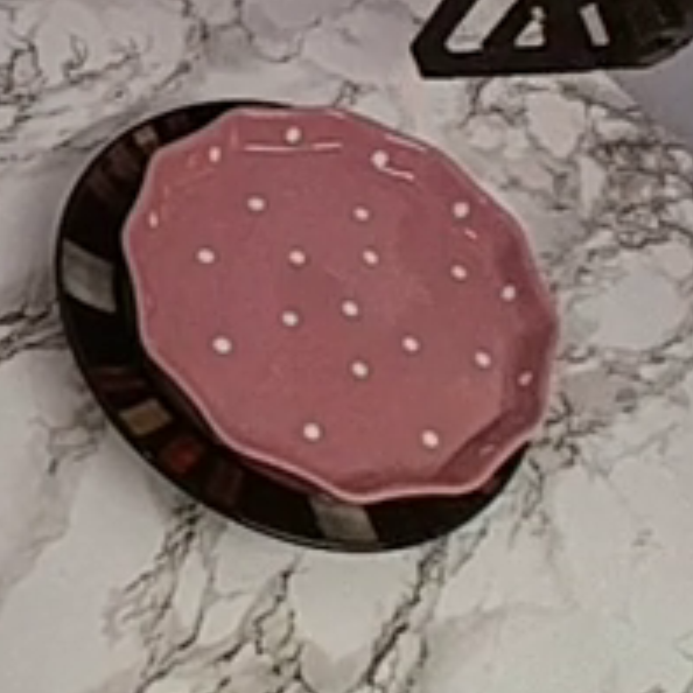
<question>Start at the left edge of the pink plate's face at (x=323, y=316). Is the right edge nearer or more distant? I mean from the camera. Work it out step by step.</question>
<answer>Normal (right, down, forward): (0.36, -0.56, -0.75)
Result: more distant</answer>
